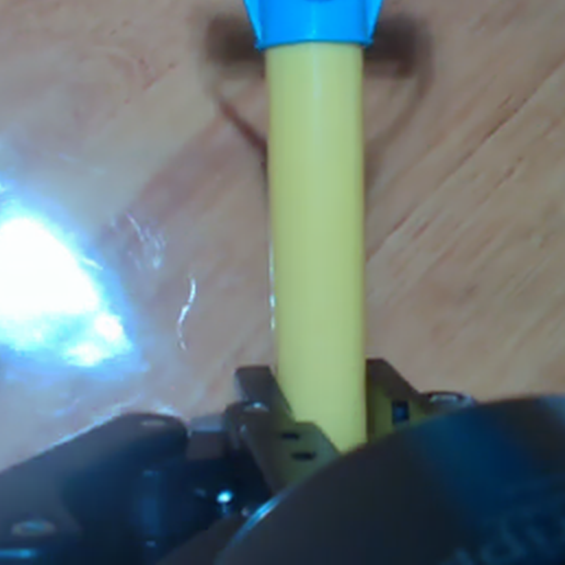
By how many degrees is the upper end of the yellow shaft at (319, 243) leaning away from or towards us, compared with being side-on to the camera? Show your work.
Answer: Ends: upper (316, 43); lower (323, 449)
Axis, lower to upper (right, down, forward): [0.00, -1.00, -0.03]
Result: 0 degrees.
